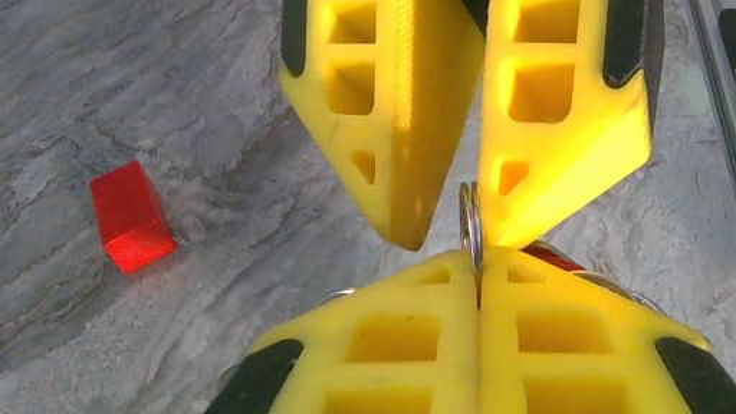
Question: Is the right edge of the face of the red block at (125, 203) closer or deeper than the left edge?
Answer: closer

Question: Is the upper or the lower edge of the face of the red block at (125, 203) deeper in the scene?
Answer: upper

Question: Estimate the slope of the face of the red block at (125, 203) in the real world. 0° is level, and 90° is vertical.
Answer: 1°

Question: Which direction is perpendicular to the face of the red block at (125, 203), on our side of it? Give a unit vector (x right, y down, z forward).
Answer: x=-0.19, y=-0.61, z=-0.77

